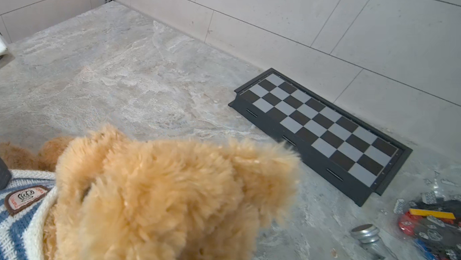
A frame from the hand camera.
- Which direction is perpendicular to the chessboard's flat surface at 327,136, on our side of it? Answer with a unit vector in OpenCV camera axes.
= (0.31, -0.63, -0.71)
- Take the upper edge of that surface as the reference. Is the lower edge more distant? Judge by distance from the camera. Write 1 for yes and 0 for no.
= 0
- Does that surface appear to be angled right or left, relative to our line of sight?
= Right.
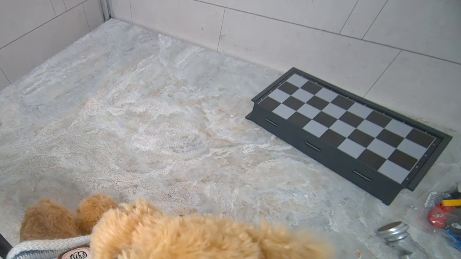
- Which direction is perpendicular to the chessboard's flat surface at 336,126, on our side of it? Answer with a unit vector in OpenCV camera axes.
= (0.19, -0.72, -0.67)
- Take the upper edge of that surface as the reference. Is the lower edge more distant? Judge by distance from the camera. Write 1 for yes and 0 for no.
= 0
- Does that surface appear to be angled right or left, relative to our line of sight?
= Right.
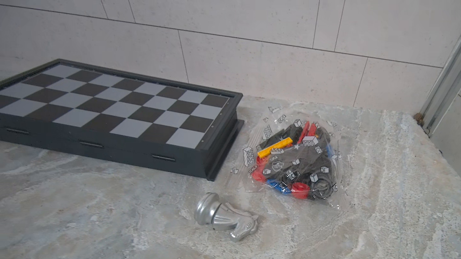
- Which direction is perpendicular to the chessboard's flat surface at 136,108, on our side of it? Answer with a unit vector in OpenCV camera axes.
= (-0.06, -0.85, -0.52)
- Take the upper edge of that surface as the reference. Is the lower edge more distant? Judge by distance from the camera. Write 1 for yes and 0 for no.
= 0
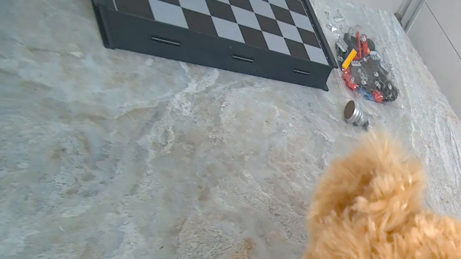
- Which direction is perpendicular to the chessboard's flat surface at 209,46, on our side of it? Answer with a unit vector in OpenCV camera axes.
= (0.20, 0.76, -0.63)
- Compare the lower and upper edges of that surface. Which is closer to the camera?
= Upper.
